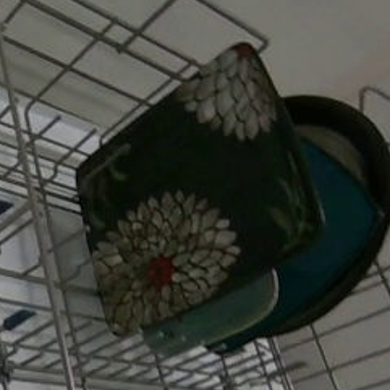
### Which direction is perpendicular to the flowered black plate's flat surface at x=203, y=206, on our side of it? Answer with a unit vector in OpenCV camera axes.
[-0.58, -0.27, -0.77]

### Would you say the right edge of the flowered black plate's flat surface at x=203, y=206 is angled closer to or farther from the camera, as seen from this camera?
Closer

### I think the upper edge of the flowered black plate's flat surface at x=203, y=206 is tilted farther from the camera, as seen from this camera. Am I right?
Yes

